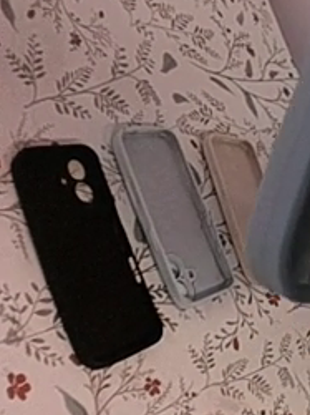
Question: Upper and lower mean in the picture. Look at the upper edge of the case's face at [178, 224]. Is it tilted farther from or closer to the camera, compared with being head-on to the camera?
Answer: farther from the camera

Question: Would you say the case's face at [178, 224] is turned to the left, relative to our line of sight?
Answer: no

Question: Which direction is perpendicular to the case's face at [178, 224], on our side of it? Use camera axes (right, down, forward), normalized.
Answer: x=0.62, y=-0.39, z=-0.68

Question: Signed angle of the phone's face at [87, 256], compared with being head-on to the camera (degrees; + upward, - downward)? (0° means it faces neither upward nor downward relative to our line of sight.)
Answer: 24

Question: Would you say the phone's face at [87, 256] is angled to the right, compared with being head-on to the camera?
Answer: yes

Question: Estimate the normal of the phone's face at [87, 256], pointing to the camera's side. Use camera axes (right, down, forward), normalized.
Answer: x=0.62, y=-0.40, z=-0.68

